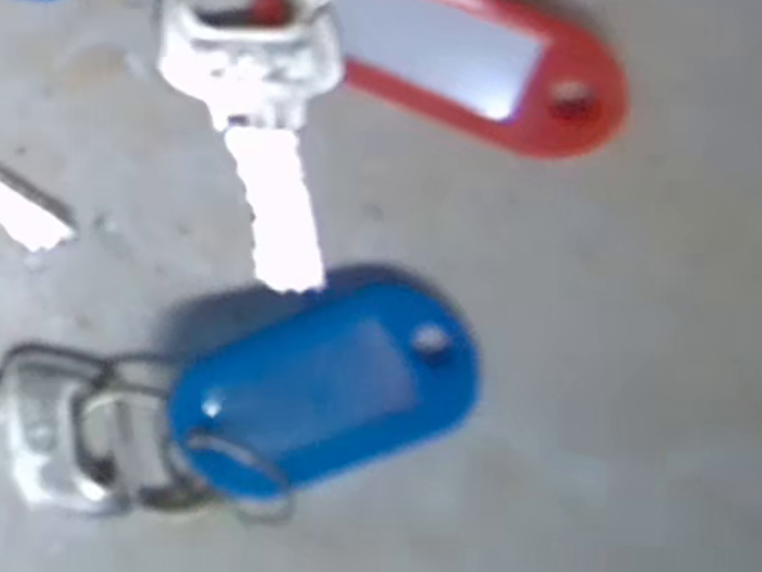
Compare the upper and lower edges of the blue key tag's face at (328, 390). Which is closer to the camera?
Upper

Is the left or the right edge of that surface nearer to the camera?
Left

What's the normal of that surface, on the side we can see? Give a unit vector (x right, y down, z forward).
(0.45, 0.36, -0.82)

